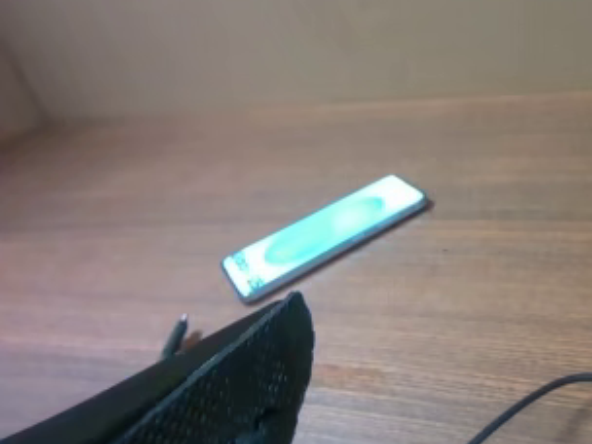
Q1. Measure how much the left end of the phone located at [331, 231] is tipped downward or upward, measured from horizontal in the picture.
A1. down by 28°

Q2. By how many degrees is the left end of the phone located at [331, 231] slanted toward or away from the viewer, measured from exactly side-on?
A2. toward by 8°

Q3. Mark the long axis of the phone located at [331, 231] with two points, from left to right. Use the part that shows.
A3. [231, 283] and [420, 185]

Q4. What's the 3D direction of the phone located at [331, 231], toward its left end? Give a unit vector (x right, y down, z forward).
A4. [-0.88, 0.46, -0.10]

